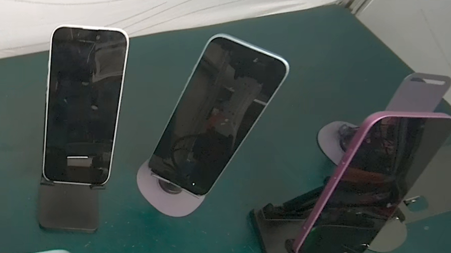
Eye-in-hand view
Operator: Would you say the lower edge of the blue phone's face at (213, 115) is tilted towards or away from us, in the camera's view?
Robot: away
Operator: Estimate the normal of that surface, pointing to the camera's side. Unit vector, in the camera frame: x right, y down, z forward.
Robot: x=-0.02, y=0.34, z=-0.94
